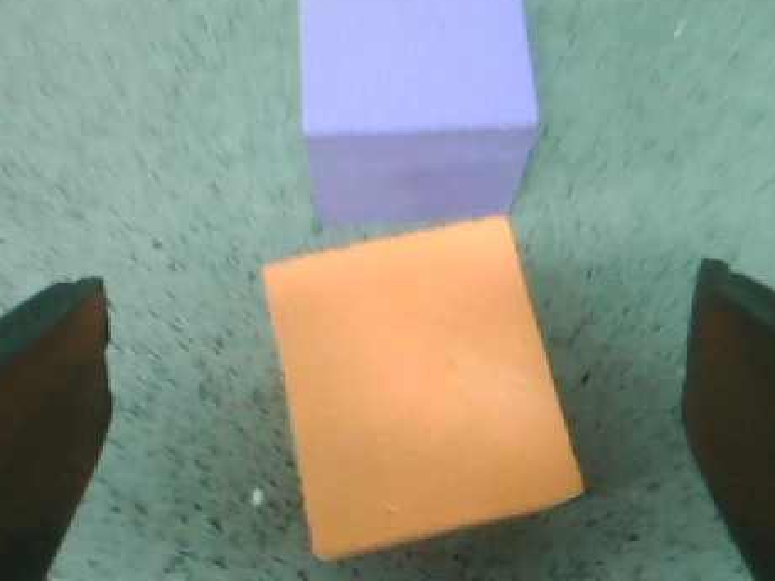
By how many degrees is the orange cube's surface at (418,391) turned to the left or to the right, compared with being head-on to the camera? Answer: 2 deg to the right.
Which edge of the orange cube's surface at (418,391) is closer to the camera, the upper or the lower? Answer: The lower edge.
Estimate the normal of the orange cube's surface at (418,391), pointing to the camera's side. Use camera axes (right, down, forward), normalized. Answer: (0.00, -0.30, -0.95)
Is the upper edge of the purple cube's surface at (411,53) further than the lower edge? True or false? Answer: True.
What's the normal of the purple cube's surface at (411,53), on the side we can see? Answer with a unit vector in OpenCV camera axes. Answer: (-0.01, -0.27, -0.96)
